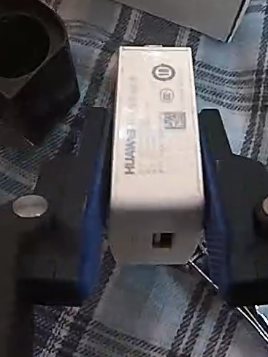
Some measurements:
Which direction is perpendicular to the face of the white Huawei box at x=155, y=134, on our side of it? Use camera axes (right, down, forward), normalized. x=-0.04, y=-0.48, z=-0.88
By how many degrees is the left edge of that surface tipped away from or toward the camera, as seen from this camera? 0 deg
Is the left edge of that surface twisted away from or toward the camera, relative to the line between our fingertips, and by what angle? 1 deg away
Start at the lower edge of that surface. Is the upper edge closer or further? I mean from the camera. Further
